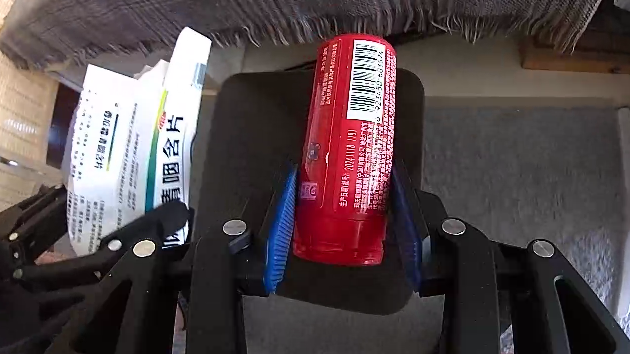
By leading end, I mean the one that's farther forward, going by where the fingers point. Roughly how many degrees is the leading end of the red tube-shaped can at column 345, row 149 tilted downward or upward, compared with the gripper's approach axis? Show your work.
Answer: Ends: upper column 353, row 33; lower column 336, row 264
Axis, lower to upper (right, down, forward): (0.09, -0.99, 0.07)
Fingers: (0.07, -0.50, 0.86)
Result: 56° up
